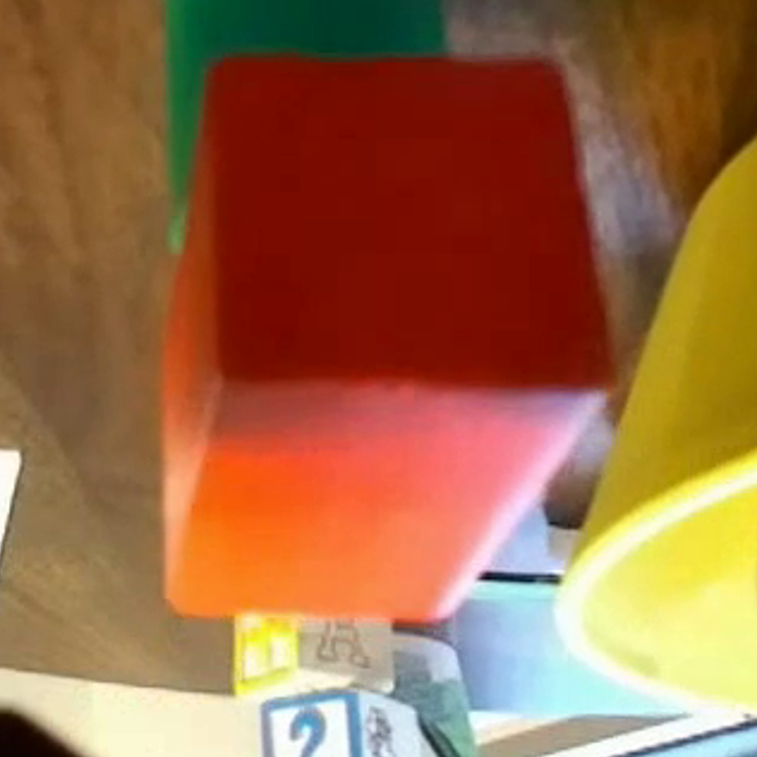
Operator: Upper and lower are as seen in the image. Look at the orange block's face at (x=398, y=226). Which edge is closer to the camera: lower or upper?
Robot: The lower edge.
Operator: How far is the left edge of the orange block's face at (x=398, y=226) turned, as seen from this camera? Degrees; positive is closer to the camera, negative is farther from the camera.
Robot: 9
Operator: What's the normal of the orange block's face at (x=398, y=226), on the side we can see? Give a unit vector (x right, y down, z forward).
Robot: [0.13, -0.44, -0.89]
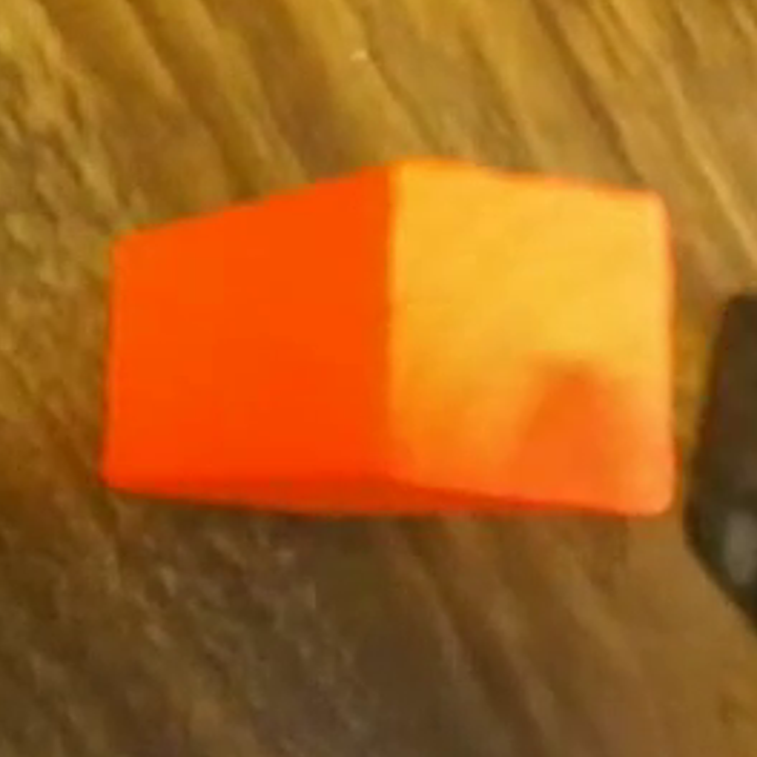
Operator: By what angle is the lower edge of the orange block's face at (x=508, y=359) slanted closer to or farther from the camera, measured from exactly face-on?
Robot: 6 degrees closer to the camera.
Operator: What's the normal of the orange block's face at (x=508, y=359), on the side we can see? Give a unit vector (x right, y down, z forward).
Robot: [0.52, -0.07, -0.85]
